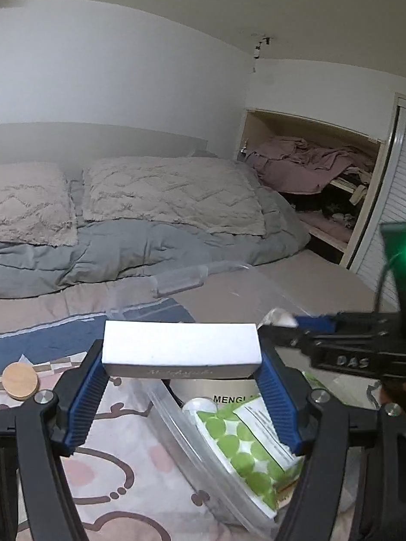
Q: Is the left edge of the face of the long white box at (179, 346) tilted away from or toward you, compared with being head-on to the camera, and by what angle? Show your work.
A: Normal (right, down, forward): x=0.13, y=-0.65, z=-0.75
Result: 4 degrees toward me
